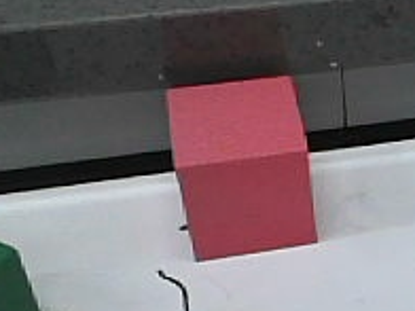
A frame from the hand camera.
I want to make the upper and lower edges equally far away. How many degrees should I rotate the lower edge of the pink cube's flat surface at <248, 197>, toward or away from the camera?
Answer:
turn it toward the camera by 41 deg
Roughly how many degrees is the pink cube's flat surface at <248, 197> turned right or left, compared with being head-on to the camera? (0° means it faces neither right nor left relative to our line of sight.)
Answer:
right by 8 deg
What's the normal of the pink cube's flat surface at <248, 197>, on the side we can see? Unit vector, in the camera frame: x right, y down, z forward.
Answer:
(0.07, 0.63, -0.78)
